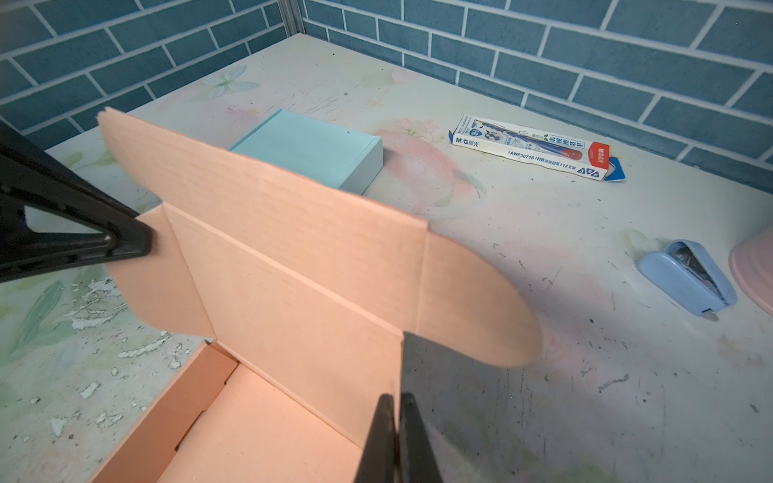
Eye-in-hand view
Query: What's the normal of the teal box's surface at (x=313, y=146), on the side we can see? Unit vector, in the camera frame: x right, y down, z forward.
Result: [-0.05, -0.60, -0.80]
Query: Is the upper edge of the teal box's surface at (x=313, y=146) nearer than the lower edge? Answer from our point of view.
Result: No
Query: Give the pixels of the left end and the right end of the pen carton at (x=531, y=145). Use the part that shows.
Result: (x=451, y=126) and (x=628, y=170)
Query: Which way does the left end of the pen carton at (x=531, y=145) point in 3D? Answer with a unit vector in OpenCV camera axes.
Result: [-0.88, -0.34, 0.33]
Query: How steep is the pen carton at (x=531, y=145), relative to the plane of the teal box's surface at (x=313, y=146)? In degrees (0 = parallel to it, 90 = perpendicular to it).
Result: 1 deg
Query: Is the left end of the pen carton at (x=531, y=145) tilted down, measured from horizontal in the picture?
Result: No
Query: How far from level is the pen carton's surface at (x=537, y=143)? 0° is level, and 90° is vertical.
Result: 2 deg
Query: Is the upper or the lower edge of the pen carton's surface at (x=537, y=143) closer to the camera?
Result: Lower
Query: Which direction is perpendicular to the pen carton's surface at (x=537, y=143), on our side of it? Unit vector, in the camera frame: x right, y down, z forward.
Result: [-0.05, -0.63, -0.77]
